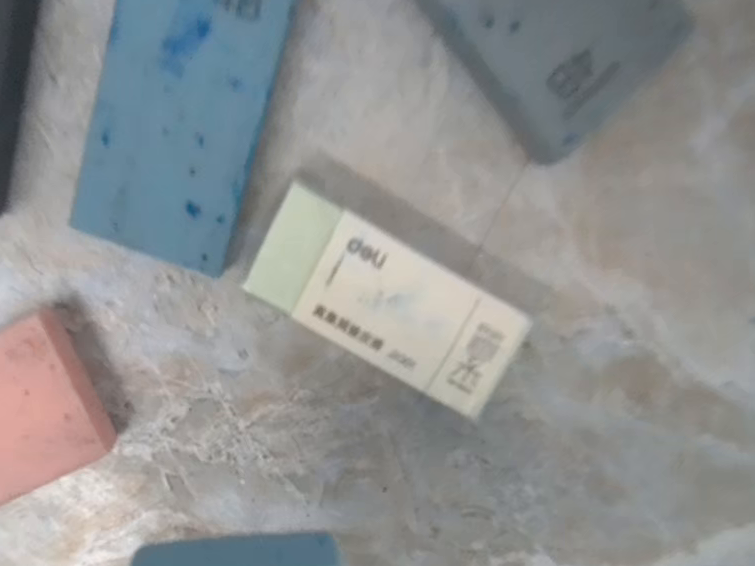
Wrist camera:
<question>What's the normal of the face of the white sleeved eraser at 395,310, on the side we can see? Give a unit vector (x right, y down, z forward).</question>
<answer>[0.12, 0.11, -0.99]</answer>
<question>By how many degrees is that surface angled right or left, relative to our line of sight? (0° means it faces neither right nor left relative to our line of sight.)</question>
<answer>8° right</answer>
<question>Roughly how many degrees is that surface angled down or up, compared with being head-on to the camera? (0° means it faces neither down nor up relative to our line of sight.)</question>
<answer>9° down</answer>
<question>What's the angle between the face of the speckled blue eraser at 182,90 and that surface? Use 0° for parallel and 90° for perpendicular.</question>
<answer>2°</answer>
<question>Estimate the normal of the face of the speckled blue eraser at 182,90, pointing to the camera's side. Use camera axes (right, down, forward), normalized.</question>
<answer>[0.13, 0.08, -0.99]</answer>
